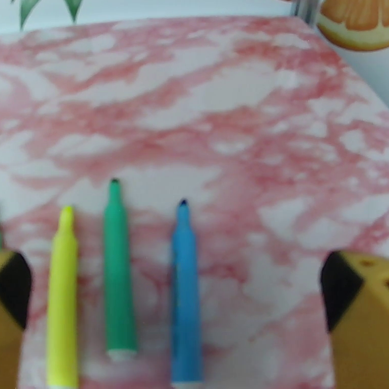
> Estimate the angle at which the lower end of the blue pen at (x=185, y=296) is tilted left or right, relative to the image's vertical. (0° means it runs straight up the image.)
right by 1 degree
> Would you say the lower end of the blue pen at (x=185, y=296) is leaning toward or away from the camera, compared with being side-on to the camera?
toward
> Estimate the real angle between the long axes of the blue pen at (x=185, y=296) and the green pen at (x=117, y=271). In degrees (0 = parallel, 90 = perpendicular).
7 degrees
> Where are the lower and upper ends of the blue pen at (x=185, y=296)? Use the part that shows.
(x=187, y=387) and (x=183, y=200)
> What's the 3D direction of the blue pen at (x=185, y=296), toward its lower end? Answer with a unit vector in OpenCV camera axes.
[0.04, 0.80, -0.60]
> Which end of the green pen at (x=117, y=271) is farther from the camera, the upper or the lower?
upper
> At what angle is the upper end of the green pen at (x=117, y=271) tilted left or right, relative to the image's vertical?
left by 3 degrees
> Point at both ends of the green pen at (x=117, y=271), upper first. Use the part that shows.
(x=114, y=179) and (x=124, y=360)
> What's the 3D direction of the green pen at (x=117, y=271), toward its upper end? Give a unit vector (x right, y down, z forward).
[-0.17, -0.78, 0.60]
